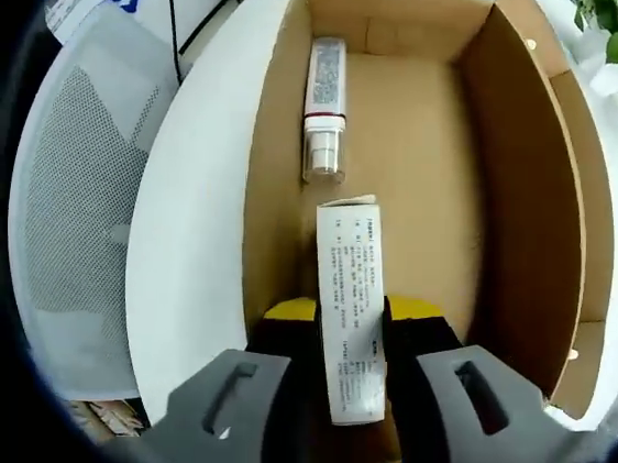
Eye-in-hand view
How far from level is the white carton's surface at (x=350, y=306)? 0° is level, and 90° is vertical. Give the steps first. Normal (right, down, forward): (-0.12, -0.13, -0.98)
Up: (-0.17, -0.05, -0.98)
Result: 5°
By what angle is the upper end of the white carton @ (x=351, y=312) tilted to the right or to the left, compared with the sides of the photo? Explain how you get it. Ends: upper (x=347, y=196); lower (x=356, y=424)
Result: 2° left
